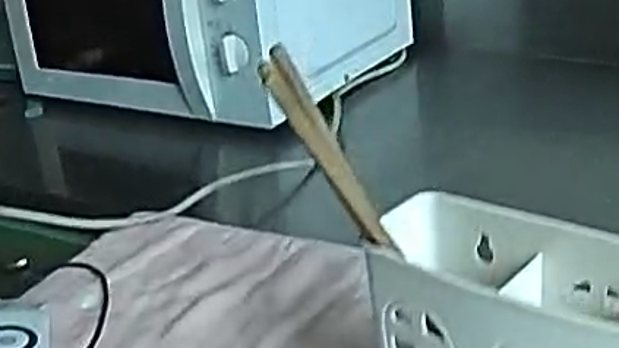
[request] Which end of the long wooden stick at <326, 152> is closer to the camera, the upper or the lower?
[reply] The upper end.
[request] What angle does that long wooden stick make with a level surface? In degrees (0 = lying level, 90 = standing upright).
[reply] 68 degrees.
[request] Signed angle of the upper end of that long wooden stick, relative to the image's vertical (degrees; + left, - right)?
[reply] 31
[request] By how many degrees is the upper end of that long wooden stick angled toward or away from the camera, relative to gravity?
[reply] 0 degrees.
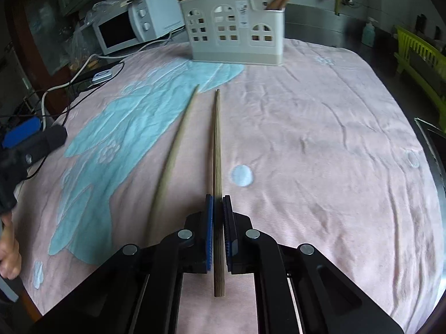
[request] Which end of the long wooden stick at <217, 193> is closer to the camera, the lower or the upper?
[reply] The lower end.
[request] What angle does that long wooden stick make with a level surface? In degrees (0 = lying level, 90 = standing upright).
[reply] 2 degrees.
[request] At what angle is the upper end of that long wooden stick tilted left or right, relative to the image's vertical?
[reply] 1 degree left.
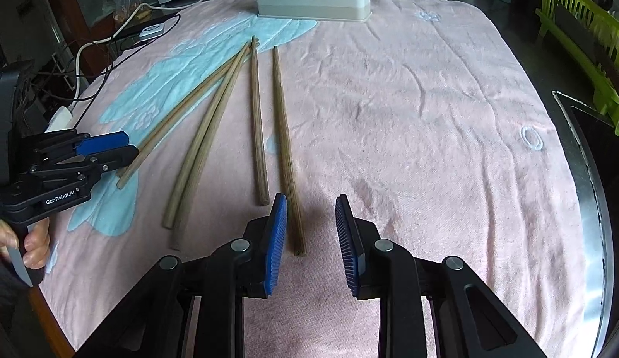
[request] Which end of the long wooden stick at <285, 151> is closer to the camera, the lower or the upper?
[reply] The lower end.
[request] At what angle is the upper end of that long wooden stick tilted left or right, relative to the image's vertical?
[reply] 7 degrees left.
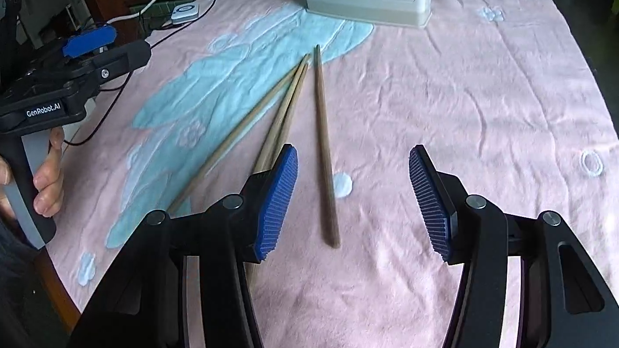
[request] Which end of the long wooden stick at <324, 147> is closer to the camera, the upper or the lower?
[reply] The lower end.
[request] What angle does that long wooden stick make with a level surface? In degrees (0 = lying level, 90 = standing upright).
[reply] 1 degree.
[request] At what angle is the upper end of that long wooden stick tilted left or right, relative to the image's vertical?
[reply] 5 degrees left.
